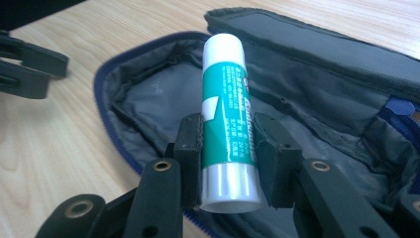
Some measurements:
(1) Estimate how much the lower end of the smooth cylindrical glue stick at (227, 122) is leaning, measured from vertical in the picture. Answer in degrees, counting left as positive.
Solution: -4
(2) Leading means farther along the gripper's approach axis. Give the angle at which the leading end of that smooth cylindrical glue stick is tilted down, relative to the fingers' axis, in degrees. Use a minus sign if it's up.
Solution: -41
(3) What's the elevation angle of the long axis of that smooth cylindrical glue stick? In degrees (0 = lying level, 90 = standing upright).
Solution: 7°
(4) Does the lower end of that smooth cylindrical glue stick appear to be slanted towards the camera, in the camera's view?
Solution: yes
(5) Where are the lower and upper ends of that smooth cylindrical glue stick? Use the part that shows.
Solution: (234, 212) and (220, 34)
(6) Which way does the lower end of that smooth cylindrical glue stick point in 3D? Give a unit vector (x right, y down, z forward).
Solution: (0.03, 0.86, -0.52)
